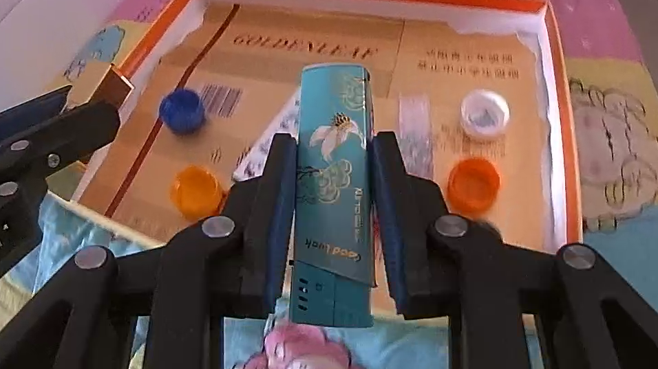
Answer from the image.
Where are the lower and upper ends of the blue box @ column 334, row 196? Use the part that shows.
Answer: column 336, row 327 and column 331, row 64
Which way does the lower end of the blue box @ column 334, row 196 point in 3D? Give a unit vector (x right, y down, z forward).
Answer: x=0.01, y=0.97, z=-0.25
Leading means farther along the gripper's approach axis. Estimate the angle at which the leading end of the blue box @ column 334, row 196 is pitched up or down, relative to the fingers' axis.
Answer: 41 degrees up.
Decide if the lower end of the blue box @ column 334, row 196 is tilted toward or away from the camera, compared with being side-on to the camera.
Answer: Toward.
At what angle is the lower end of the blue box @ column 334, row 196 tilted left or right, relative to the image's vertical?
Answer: 1 degree right.
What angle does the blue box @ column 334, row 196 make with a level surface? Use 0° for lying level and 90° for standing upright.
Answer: 15 degrees.
